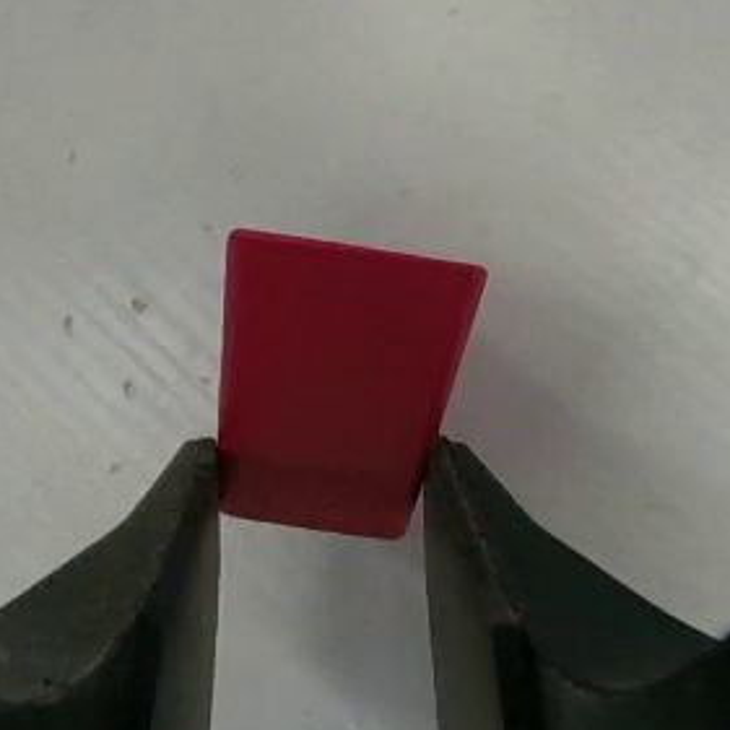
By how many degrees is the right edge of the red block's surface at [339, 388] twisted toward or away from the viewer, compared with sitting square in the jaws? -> Toward by 4 deg.
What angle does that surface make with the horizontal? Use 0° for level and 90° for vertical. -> 43 deg.
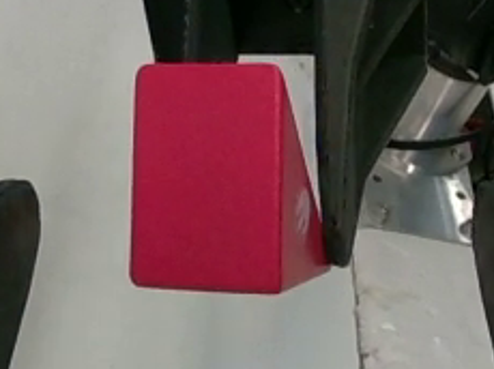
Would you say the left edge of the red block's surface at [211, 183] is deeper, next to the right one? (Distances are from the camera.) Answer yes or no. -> Yes.
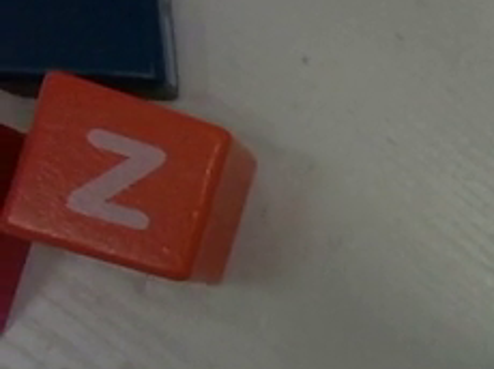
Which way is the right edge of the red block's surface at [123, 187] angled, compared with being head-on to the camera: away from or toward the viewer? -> Toward.
